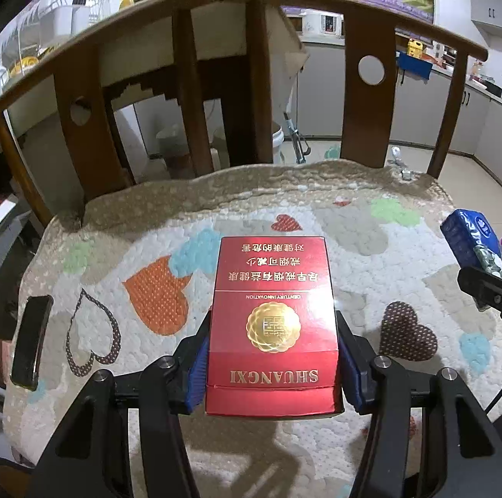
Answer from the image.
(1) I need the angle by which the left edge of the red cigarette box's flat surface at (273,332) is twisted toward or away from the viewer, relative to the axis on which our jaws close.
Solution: toward by 1°
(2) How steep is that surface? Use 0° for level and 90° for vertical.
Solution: 10°
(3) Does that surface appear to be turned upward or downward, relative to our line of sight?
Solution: up
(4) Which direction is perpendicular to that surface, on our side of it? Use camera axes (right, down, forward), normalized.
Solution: (-0.06, -0.55, -0.83)
